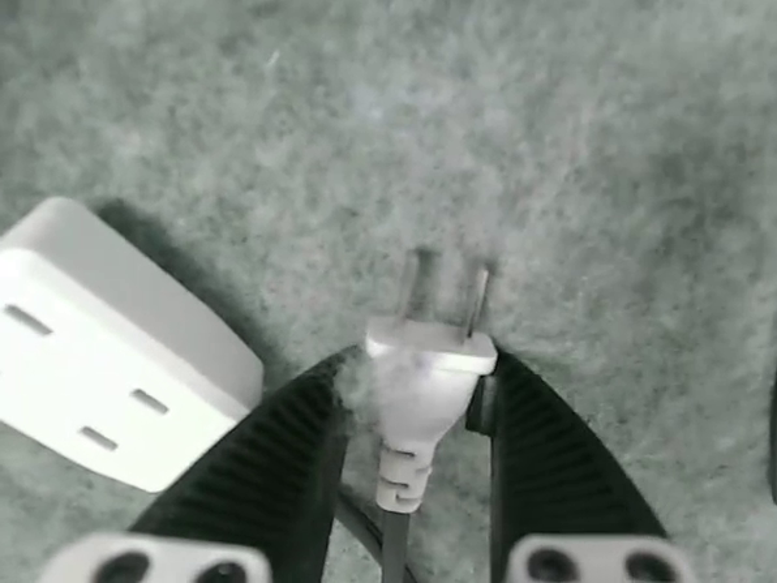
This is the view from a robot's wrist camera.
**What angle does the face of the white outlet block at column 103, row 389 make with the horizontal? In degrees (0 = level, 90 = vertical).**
6 deg

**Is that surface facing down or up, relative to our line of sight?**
Down

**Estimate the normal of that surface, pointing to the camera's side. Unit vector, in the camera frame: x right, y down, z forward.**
(0.04, 0.53, -0.84)

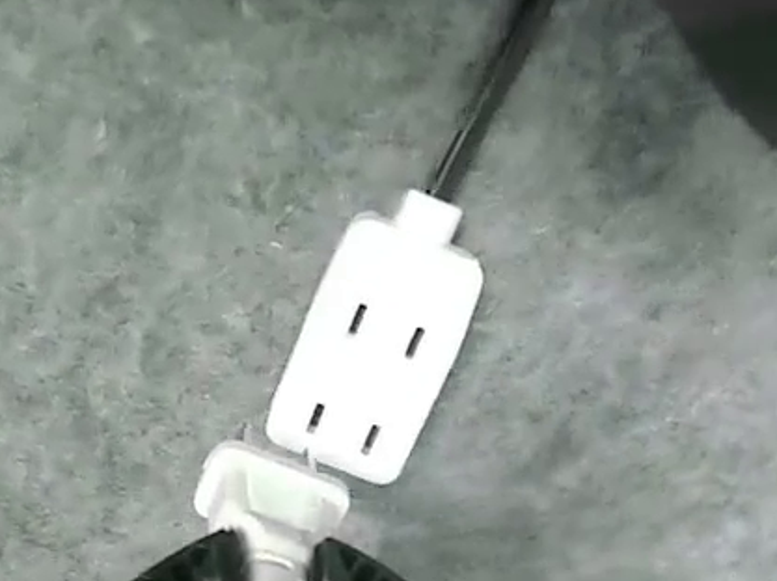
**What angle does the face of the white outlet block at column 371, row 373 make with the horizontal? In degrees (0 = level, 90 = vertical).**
6 deg

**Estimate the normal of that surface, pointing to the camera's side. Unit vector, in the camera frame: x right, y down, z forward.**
(0.05, 0.23, -0.97)

